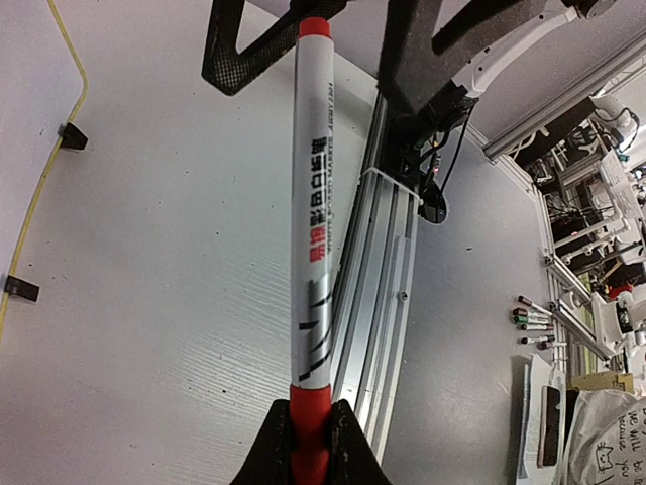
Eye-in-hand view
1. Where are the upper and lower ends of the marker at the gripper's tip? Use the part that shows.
column 312, row 17 and column 312, row 484
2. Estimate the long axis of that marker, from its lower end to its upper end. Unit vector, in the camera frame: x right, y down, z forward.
(0.00, -1.00, 0.06)
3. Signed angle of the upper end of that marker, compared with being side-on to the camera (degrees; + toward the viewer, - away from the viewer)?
-3
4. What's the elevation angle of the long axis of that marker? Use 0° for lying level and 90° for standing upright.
19°
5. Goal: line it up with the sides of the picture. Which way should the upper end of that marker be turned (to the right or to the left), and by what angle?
0°
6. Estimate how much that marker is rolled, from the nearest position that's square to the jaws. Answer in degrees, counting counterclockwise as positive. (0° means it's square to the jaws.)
0
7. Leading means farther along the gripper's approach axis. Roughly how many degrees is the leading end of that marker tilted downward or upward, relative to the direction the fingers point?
60° upward
